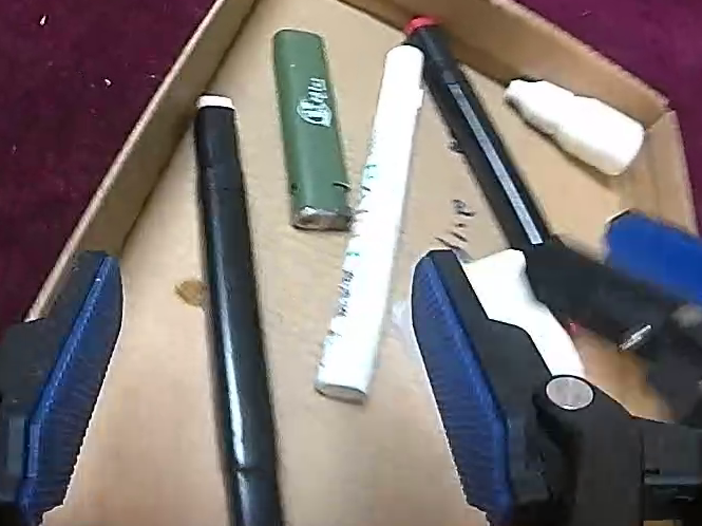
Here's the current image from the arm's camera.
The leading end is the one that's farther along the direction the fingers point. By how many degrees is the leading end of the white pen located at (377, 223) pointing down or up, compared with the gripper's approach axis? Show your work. Ends: upper (406, 43); lower (341, 401)
Axis, lower to upper (right, down, forward): (0.17, -0.86, 0.49)
Fingers: (-0.14, -0.49, 0.86)
Result: Up by 32°.
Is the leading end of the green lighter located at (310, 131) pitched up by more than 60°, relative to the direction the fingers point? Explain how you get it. Ends: upper (295, 27); lower (323, 234)
Axis, lower to upper (right, down, forward): (-0.13, -0.92, 0.36)
Fingers: (-0.14, -0.49, 0.86)
Result: No.
